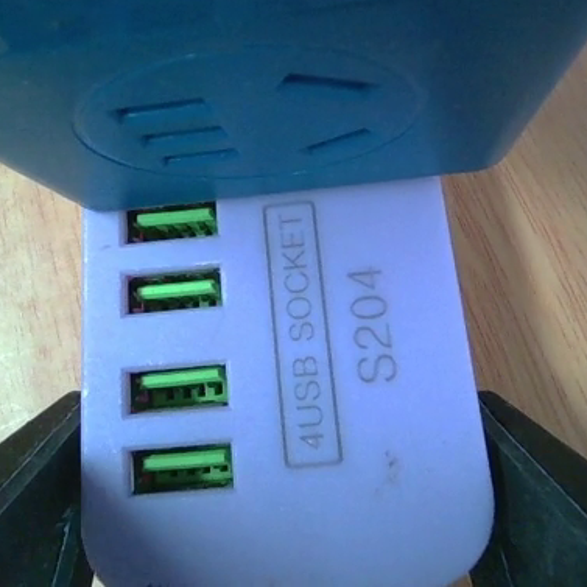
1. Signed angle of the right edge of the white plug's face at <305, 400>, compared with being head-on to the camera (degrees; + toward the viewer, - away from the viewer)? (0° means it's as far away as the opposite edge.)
1
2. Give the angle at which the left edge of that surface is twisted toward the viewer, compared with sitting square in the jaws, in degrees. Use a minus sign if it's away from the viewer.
-3
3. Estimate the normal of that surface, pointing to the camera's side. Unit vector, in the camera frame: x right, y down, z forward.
x=-0.04, y=-0.12, z=-0.99
